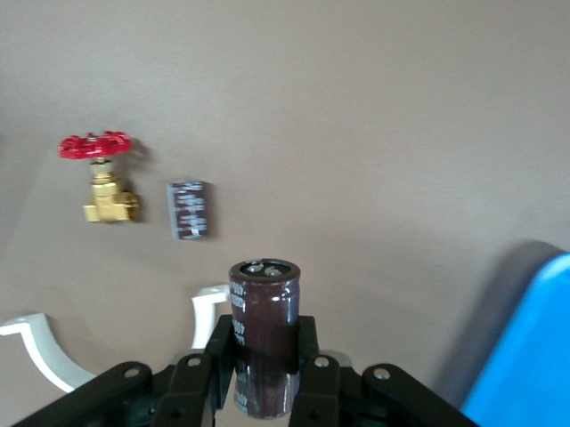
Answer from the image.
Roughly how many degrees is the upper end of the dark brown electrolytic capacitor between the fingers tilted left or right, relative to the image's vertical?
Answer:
2° left
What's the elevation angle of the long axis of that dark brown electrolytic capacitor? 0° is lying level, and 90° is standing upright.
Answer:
1°
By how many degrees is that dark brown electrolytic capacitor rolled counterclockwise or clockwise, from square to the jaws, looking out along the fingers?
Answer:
0°
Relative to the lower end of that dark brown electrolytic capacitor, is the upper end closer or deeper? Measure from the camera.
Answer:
closer
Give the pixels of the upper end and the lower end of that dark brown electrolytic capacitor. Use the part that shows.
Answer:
<263, 258> and <269, 419>
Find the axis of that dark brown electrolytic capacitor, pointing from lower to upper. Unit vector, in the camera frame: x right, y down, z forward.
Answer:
[-0.03, -0.99, -0.13]
